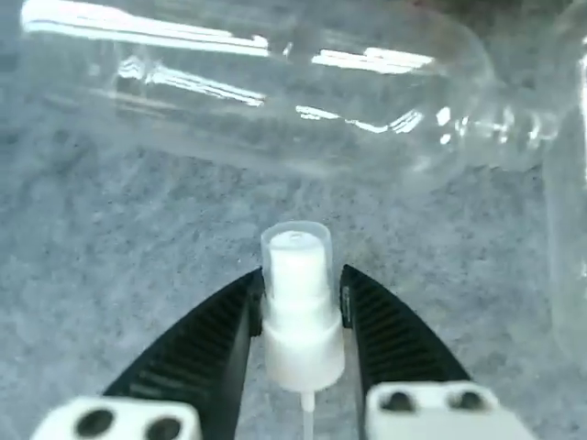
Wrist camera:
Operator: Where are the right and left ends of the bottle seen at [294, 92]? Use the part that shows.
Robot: [556, 125] and [20, 59]
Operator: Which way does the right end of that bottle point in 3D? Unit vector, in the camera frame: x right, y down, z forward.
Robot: x=0.99, y=0.13, z=-0.01
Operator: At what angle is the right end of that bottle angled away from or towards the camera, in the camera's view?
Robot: 4 deg towards
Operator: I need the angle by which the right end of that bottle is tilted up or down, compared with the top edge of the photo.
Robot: 7 deg down
